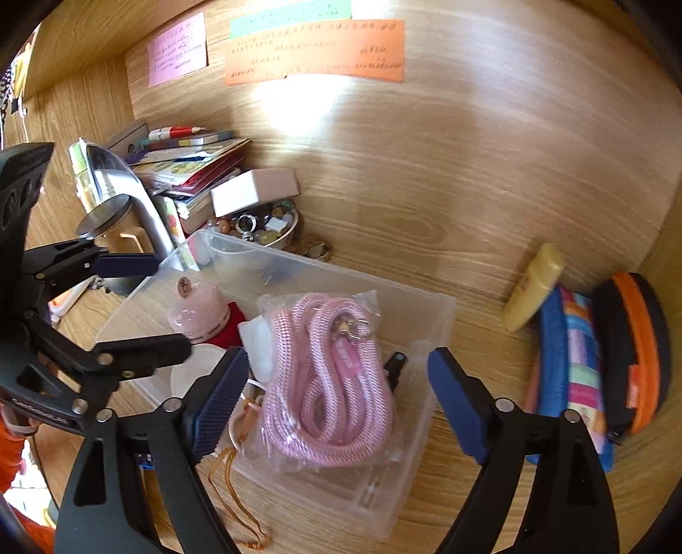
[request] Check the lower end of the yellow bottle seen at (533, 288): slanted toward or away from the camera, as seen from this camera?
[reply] away from the camera
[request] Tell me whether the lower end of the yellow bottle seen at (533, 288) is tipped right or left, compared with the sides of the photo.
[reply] left
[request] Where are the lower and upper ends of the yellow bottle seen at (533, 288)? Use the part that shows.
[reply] (505, 328) and (557, 247)
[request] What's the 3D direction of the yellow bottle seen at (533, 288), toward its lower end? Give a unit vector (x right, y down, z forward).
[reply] (-0.02, 0.71, 0.70)
